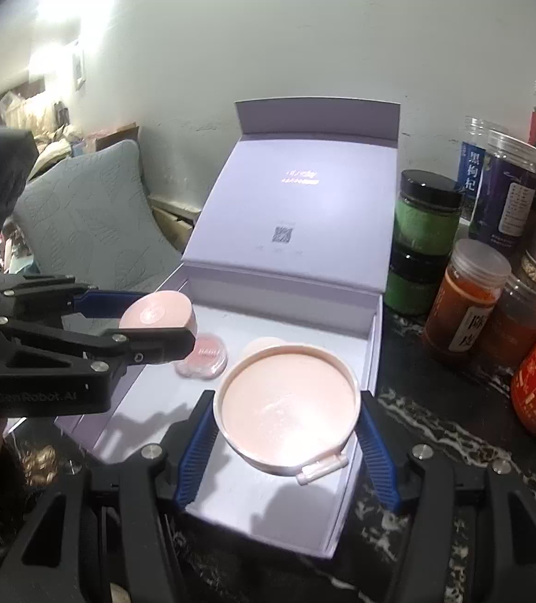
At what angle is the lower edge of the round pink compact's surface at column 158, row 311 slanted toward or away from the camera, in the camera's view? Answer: 49 degrees toward
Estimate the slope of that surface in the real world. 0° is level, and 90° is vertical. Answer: 2 degrees
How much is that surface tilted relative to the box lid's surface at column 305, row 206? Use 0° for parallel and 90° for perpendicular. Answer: 29 degrees
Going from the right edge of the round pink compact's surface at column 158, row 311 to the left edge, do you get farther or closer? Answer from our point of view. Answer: Farther
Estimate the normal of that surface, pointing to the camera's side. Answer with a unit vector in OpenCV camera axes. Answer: x=-0.08, y=-0.73, z=-0.67
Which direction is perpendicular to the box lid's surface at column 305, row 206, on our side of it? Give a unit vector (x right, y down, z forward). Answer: x=-0.25, y=-0.32, z=-0.91
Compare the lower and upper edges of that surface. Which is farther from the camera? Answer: Upper
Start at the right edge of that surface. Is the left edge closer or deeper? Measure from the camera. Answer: Deeper
